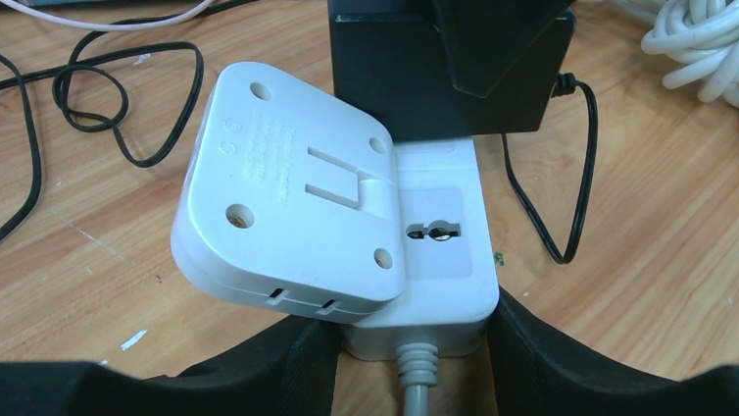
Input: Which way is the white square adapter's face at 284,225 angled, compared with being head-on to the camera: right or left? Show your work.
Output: Normal (right, down, forward): [0.53, -0.52, -0.67]
Result: right
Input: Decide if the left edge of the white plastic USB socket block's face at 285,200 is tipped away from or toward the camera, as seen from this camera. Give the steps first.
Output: Normal (right, down, forward): [0.53, -0.52, -0.67]
Result: toward the camera
